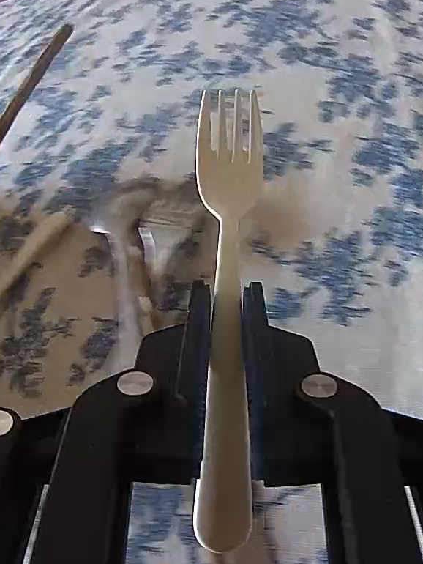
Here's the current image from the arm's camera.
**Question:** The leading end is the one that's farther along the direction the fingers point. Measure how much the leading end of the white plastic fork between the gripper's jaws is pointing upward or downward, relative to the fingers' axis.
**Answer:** Up by 24°.

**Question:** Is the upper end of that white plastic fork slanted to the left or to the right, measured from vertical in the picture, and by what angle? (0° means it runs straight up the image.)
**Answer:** 0°.

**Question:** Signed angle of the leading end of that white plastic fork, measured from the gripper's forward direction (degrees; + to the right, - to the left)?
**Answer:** 0

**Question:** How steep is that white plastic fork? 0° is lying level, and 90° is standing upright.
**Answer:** 8°.

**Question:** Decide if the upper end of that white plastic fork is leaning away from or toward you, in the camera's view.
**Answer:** Away.

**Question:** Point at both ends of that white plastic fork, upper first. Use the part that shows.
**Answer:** (228, 90) and (226, 553)

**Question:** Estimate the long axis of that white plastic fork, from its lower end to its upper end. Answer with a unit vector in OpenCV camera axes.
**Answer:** x=0.03, y=-0.78, z=0.62

